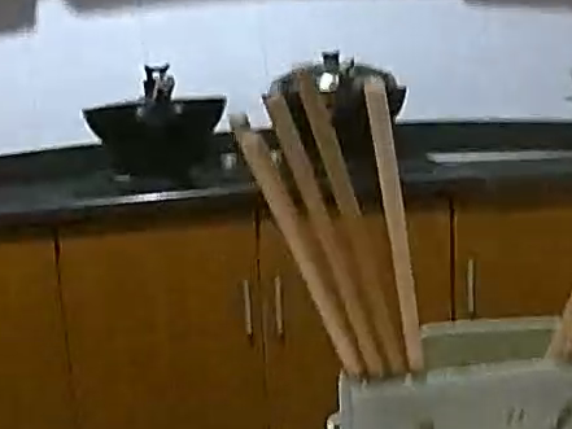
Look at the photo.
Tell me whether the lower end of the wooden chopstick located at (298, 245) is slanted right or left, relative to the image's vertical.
Right

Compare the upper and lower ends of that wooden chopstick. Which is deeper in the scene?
Lower

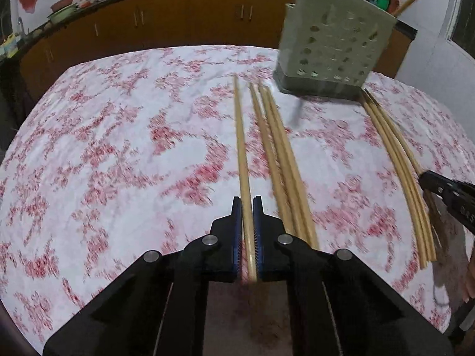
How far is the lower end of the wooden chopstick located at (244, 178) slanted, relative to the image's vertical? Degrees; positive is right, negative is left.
5

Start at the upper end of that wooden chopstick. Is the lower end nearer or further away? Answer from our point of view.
Nearer

